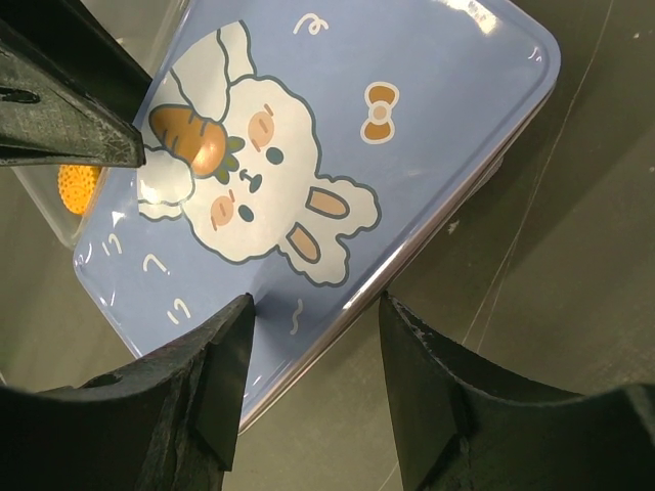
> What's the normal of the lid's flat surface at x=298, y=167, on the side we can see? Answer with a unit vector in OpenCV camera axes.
x=-0.38, y=0.11, z=-0.92
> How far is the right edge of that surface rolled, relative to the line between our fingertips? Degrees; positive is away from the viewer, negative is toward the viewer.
-23
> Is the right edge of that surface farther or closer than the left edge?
closer
